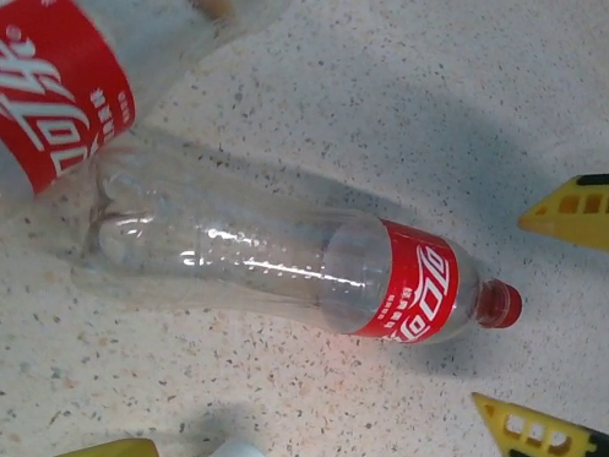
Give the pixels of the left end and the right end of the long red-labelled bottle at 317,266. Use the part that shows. 84,218 and 521,307
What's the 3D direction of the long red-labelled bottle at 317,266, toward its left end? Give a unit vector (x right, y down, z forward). (-0.90, -0.21, -0.38)
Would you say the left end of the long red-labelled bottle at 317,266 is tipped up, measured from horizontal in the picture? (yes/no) Yes.
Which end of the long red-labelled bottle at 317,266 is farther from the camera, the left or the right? Right.
